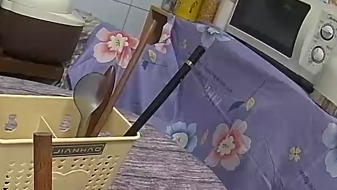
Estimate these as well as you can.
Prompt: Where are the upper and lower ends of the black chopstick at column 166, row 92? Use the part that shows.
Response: column 203, row 46 and column 127, row 137

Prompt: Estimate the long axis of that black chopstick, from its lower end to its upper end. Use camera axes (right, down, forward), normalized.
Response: [0.65, -0.75, 0.07]

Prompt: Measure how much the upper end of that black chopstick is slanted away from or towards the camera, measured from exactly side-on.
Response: Away from the camera by 4°

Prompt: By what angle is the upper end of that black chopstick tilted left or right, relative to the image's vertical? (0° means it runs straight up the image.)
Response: Right by 40°

